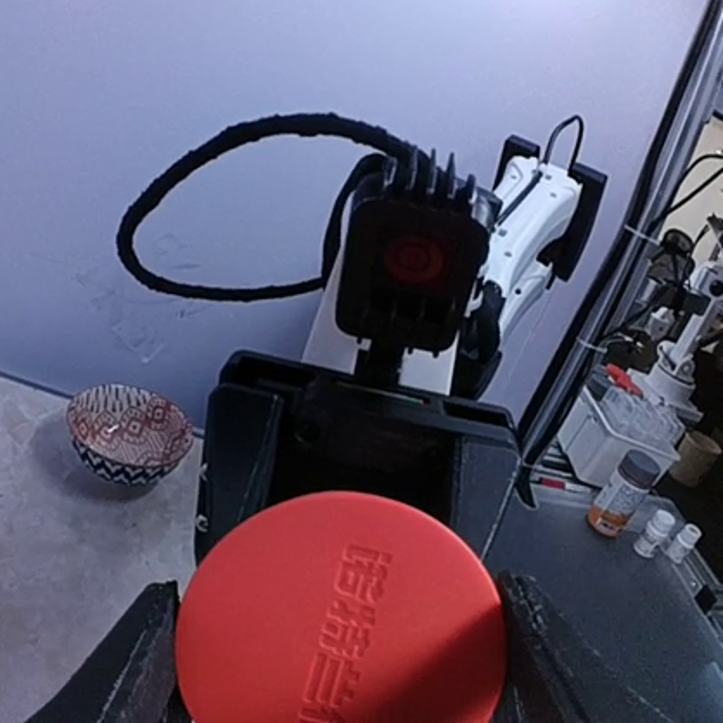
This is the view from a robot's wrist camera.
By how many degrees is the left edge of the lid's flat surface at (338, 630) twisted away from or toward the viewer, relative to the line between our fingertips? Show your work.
Normal (right, down, forward): [0.05, -0.25, -0.97]
Line between the fingertips: [1.00, -0.02, 0.04]
Result: 1 deg toward

